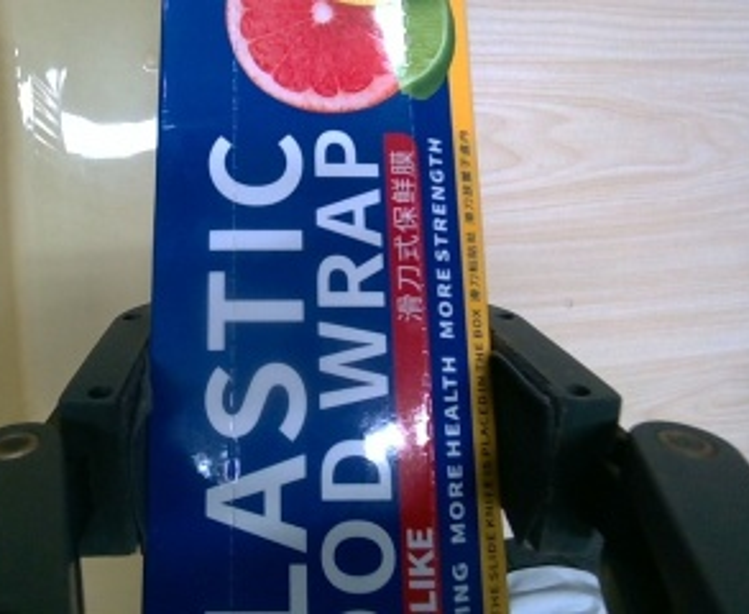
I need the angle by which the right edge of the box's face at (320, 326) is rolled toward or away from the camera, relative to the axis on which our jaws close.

away by 1 deg

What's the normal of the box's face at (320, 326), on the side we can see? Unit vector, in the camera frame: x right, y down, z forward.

[0.22, -0.16, -0.96]

